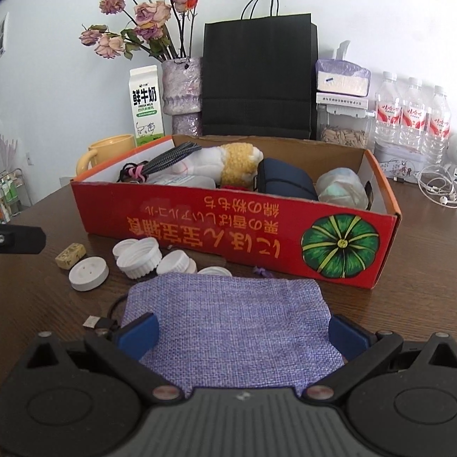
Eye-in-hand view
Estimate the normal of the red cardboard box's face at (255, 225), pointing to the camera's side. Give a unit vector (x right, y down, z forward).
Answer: x=-0.36, y=0.52, z=-0.77
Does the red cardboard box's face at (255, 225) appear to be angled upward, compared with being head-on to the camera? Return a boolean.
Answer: false
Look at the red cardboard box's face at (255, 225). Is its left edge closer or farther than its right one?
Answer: farther
